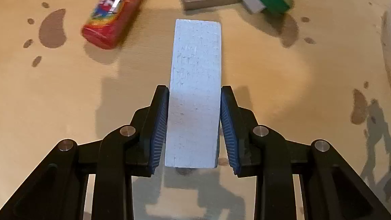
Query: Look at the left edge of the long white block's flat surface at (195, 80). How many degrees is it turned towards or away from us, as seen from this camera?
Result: towards by 3 deg
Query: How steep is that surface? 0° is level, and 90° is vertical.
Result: 4 deg
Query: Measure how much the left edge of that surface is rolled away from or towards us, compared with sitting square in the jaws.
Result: towards by 1 deg
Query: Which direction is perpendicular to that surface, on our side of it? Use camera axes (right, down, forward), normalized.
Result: x=0.06, y=-0.06, z=-1.00
